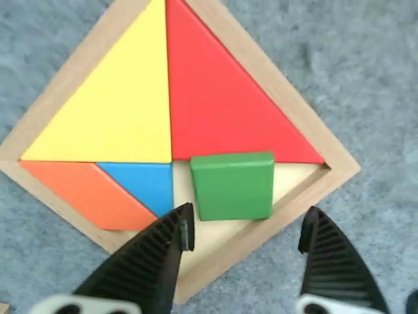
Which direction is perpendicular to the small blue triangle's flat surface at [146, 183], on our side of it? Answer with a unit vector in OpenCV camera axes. [-0.02, 0.38, -0.92]
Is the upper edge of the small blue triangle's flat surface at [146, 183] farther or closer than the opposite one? closer
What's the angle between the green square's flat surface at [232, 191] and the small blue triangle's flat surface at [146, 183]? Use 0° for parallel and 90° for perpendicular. 11°
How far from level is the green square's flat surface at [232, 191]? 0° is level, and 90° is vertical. 13°
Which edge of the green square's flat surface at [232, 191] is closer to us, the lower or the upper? upper
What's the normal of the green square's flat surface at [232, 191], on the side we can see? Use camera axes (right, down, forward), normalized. [-0.02, 0.55, -0.83]
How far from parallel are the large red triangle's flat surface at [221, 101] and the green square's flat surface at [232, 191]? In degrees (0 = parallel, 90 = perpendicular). 13°
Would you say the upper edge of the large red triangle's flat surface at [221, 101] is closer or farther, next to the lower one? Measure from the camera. closer
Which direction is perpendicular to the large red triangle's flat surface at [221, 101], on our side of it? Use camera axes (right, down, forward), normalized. [-0.01, 0.36, -0.93]
